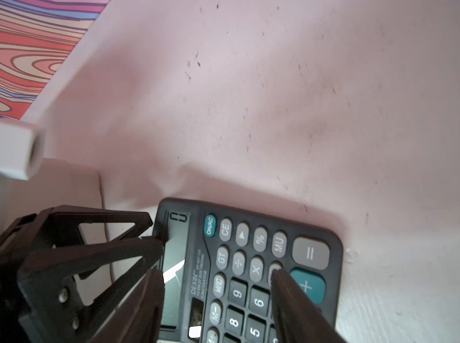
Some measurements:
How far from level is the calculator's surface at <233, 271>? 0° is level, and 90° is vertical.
7°
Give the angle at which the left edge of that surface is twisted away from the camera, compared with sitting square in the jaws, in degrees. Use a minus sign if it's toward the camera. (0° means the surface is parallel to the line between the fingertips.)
24
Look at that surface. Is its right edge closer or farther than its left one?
Closer
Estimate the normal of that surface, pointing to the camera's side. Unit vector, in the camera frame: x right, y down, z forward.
[-0.37, -0.08, -0.93]
